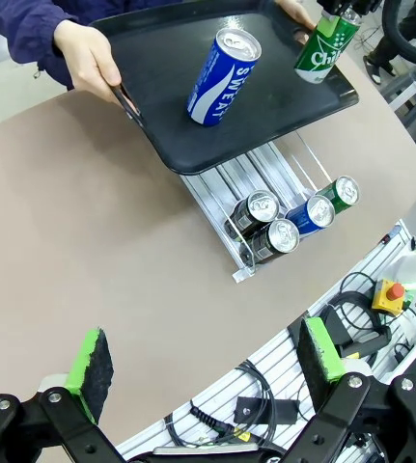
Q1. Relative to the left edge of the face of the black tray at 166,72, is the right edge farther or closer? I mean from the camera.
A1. Farther.

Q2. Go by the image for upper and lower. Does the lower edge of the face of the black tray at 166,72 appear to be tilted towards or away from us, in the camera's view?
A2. Towards us.

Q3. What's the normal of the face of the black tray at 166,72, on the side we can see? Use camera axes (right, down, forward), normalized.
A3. (0.30, -0.27, -0.92)

